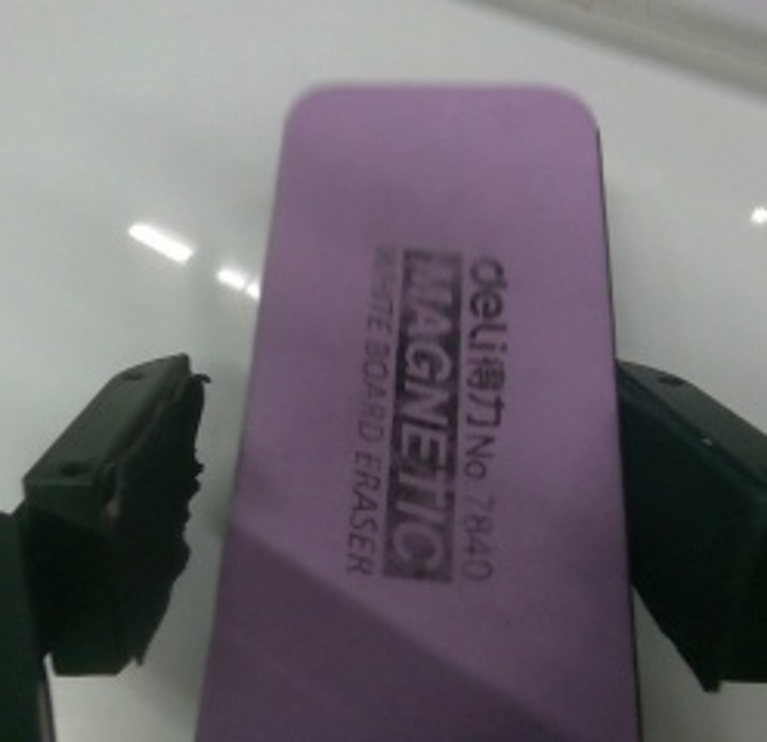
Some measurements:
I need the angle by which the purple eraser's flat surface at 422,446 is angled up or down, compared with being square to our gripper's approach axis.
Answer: 38° up.
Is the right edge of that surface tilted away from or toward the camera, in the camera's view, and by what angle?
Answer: 5° away from the camera.
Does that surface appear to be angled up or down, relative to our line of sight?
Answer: Up.
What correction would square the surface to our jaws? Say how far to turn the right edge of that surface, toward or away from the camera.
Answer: Turn it 4° away from the camera.
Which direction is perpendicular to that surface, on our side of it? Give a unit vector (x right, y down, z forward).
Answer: [0.02, -0.35, -0.94]
